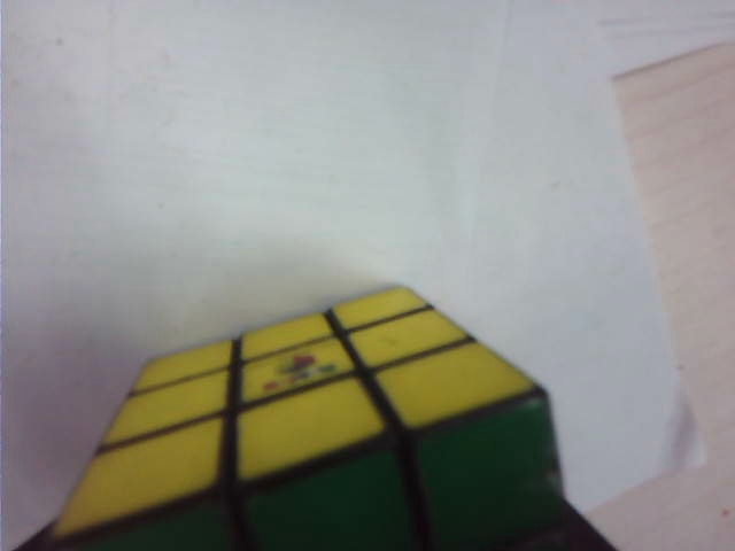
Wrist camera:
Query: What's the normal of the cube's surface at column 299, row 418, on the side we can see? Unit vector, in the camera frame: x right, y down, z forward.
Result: (-0.22, -0.94, -0.28)
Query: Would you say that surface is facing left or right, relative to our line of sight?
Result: Left.
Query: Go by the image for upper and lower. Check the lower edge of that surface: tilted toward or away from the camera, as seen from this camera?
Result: Toward.
